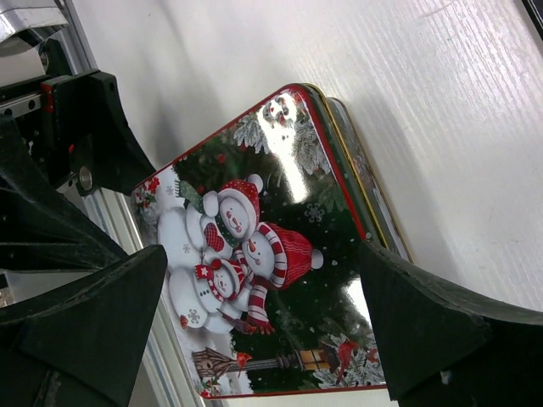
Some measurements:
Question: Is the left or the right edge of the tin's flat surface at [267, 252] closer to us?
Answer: The right edge

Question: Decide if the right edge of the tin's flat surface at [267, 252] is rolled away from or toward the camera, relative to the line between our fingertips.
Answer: Toward the camera

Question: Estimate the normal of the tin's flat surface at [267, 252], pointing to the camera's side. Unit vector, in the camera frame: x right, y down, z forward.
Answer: (-0.53, 0.09, -0.85)

